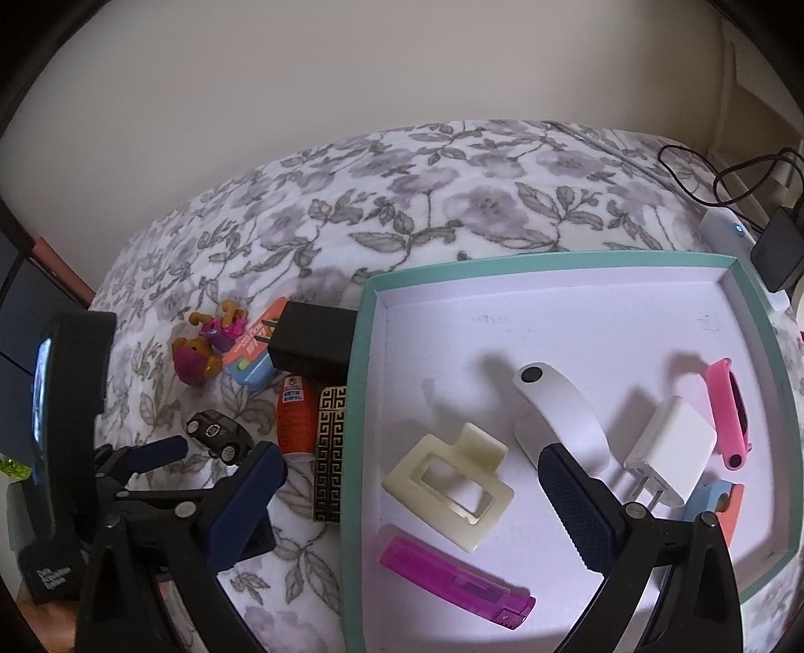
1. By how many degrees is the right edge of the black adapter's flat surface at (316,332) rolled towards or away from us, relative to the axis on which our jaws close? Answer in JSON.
{"direction": "away", "degrees": 5}
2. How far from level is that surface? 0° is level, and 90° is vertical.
19 degrees
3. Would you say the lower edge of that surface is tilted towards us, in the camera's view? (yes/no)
yes
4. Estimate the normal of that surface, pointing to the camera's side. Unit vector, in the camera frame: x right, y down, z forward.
[0.07, -0.57, -0.82]
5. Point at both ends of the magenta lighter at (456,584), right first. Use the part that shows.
(528,615) and (388,546)
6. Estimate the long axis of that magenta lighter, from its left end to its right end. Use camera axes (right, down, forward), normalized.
[0.82, 0.31, -0.48]
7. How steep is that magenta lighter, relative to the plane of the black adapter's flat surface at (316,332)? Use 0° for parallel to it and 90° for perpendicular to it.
16 degrees
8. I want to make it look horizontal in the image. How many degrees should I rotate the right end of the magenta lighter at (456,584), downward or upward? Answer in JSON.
{"turn": "up", "degrees": 26}
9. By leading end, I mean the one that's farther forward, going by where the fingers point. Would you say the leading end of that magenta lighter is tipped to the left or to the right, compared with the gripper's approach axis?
left
